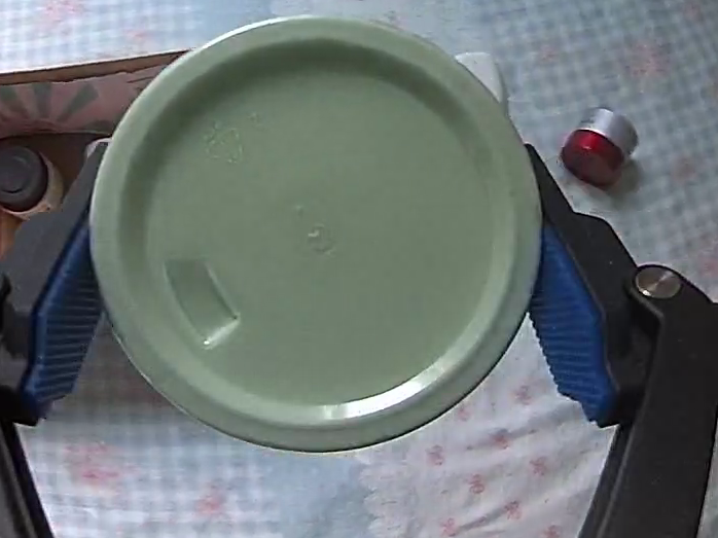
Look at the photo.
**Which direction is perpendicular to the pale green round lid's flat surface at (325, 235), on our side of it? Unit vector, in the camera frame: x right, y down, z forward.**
(0.06, 0.09, -0.99)

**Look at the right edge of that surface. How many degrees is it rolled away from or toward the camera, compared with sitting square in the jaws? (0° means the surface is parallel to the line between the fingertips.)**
Toward the camera by 1°

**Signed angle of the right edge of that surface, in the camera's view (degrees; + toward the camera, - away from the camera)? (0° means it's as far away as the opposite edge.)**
0

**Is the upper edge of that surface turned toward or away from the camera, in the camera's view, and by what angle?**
Toward the camera by 2°

